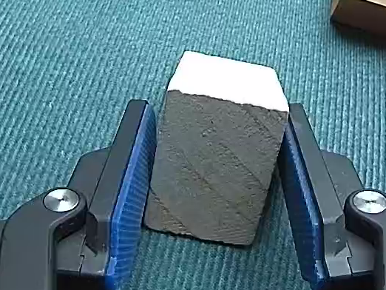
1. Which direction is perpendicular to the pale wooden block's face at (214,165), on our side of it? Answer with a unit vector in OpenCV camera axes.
x=-0.16, y=0.40, z=-0.90
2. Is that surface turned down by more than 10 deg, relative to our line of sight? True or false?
true
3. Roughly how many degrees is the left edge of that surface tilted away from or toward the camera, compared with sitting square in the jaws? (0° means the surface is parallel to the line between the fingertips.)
away by 8 deg
